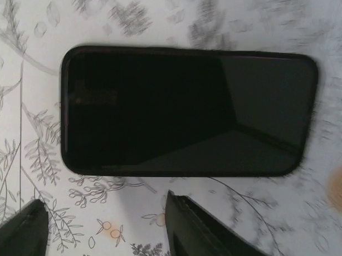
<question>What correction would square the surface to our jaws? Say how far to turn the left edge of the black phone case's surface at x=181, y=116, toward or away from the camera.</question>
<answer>turn it 6 deg away from the camera</answer>
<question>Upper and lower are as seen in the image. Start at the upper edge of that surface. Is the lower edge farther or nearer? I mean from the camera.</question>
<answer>farther</answer>
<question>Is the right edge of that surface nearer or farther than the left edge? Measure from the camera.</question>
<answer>farther</answer>
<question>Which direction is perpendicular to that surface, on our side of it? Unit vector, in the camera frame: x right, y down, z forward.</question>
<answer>(0.32, 0.20, -0.92)</answer>
